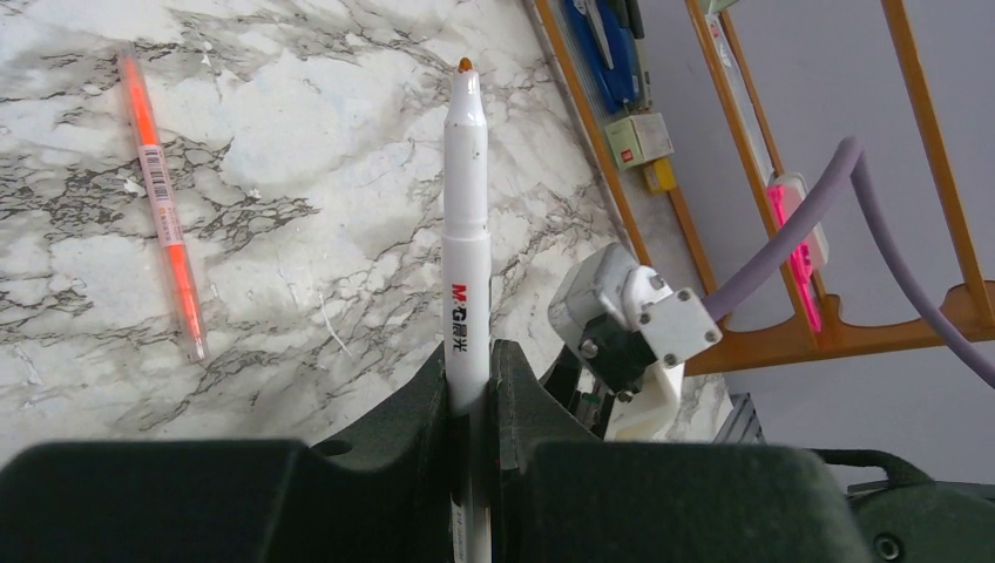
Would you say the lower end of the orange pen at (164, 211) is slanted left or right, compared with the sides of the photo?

Right.

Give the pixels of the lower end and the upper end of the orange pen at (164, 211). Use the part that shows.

(201, 360) and (122, 42)

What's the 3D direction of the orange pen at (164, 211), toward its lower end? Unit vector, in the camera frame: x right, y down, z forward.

x=0.25, y=0.97, z=-0.02

